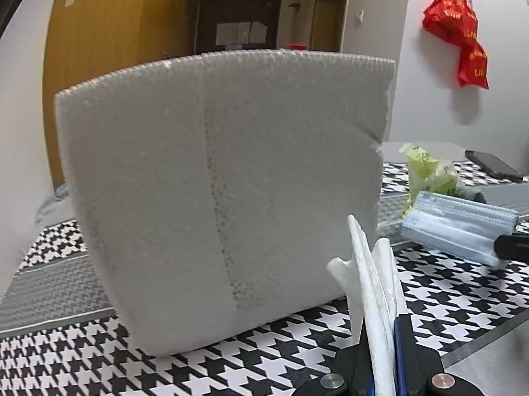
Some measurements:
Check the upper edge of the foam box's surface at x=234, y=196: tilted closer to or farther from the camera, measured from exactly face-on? Closer
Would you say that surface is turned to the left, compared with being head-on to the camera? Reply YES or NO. NO
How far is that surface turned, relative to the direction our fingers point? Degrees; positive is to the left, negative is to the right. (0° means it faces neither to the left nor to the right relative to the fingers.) -39
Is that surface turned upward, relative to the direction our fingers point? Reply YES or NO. NO
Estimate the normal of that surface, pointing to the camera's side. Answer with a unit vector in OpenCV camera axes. (0.29, 0.35, -0.89)
